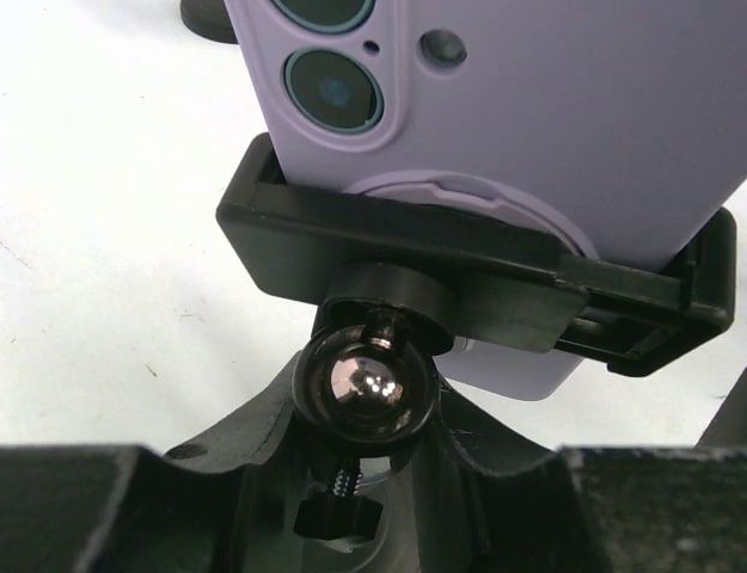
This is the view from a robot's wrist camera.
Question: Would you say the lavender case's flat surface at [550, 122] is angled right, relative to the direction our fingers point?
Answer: nope

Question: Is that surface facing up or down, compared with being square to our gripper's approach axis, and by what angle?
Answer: down by 6°

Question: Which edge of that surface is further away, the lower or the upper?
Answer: lower

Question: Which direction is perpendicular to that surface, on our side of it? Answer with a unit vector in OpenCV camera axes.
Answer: x=-0.30, y=0.79, z=-0.54

